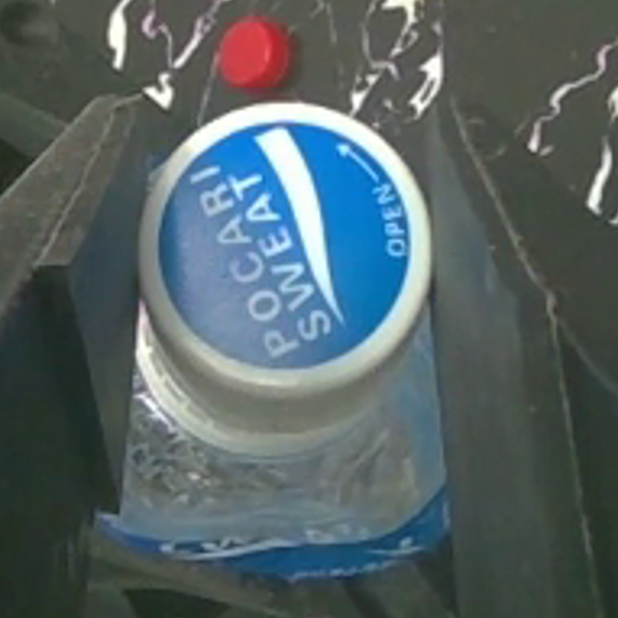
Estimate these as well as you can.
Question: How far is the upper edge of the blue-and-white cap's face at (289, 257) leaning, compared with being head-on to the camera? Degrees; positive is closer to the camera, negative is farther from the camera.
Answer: -4

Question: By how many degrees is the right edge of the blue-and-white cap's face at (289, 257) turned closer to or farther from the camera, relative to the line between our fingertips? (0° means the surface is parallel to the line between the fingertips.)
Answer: 2 degrees closer

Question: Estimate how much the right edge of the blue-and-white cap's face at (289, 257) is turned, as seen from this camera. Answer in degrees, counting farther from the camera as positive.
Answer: -2

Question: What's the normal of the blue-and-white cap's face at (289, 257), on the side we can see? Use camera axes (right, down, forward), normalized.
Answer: x=-0.02, y=-0.03, z=-1.00

